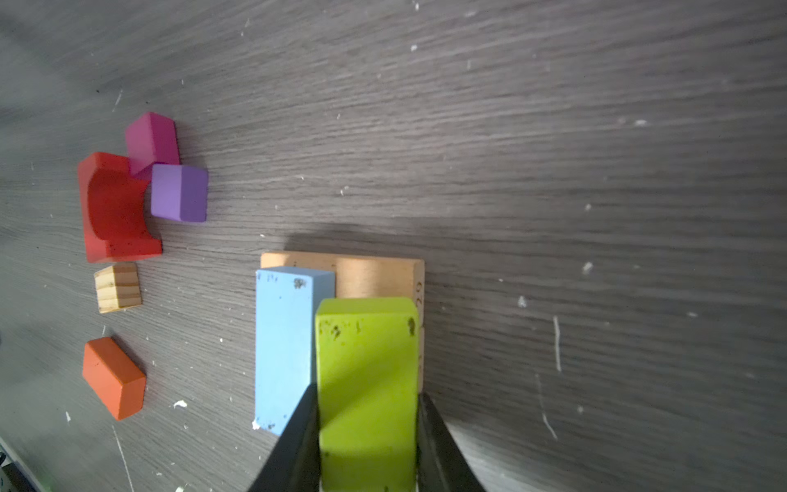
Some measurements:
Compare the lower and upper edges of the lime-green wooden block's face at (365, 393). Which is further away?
Lower
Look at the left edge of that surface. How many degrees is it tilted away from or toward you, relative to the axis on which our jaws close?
1° toward
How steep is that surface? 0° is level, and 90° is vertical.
28°
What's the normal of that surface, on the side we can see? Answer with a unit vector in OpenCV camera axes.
x=0.09, y=0.10, z=-0.99
